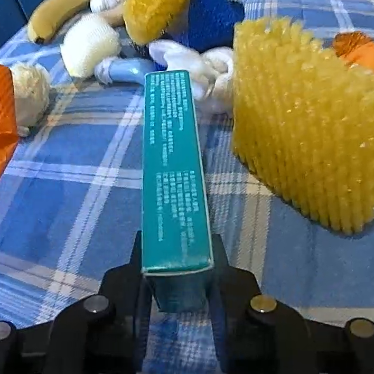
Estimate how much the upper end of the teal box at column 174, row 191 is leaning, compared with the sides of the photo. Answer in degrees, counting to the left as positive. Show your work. Ends: upper column 167, row 71; lower column 182, row 311
Result: 4
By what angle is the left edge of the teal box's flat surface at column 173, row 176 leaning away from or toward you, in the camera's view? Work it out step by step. Normal (right, down, forward): x=-0.05, y=-0.55, z=-0.84
Result: 6° away from me
